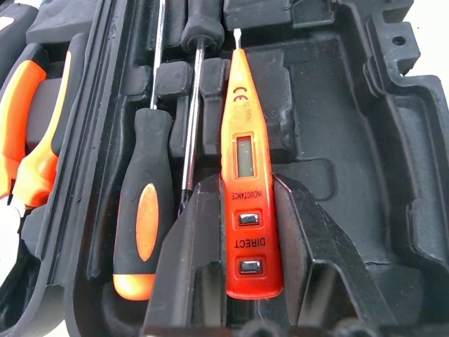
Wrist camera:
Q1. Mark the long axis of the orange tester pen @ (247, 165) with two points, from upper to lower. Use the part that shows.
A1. (236, 29) and (257, 299)

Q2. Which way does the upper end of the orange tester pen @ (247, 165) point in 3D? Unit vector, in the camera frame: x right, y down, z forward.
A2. (-0.03, -0.89, 0.46)

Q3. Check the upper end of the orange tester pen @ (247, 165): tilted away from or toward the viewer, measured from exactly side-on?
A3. away

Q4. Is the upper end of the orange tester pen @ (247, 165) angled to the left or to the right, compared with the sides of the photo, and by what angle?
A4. left by 4 degrees

